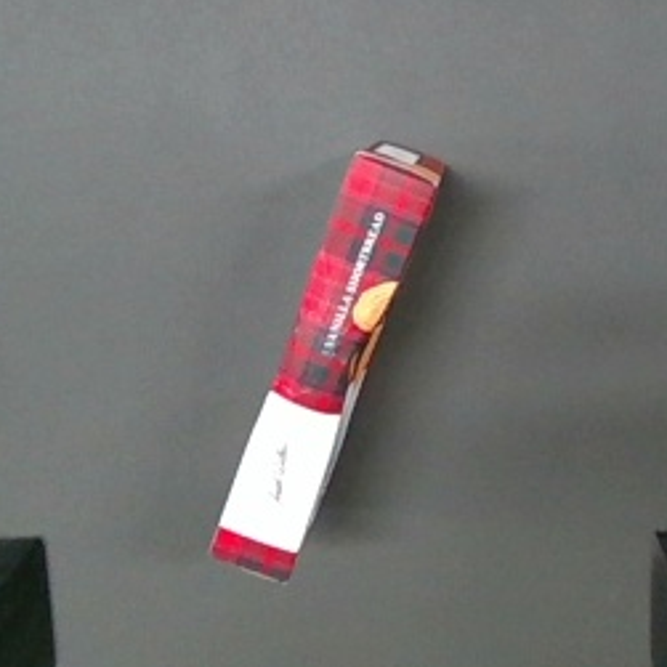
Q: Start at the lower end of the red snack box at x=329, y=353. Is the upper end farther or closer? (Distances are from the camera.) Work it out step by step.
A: Ends: upper x=407, y=149; lower x=246, y=569
Axis, lower to upper (right, down, forward): (0.34, -0.90, -0.25)
Result: Closer
